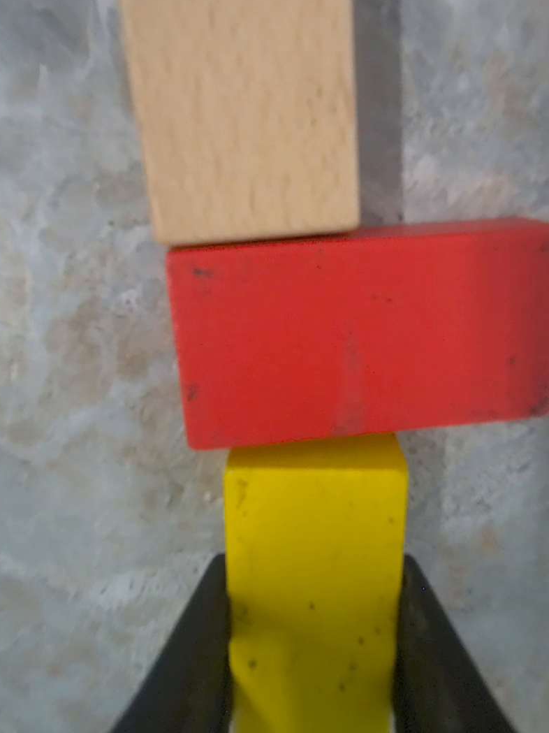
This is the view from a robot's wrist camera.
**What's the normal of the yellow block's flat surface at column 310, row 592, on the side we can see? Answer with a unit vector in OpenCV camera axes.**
[-0.07, 0.28, -0.96]

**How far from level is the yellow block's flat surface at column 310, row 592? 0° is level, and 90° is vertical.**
8°

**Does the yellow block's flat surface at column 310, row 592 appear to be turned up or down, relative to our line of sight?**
down

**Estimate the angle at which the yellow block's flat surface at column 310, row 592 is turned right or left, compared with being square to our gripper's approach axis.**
2° right

